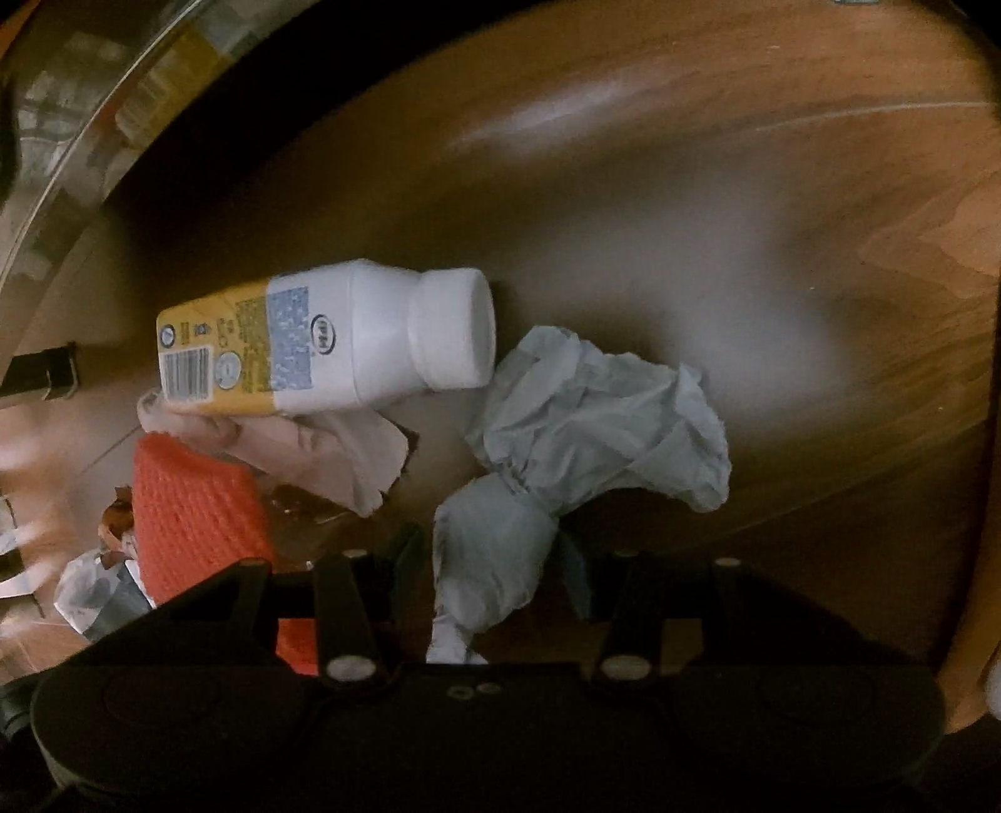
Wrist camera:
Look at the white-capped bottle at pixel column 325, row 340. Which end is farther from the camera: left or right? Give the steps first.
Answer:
Ends: right column 494, row 322; left column 159, row 367
Axis, left to right (right, down, forward): x=0.98, y=-0.04, z=-0.17
Result: the left end
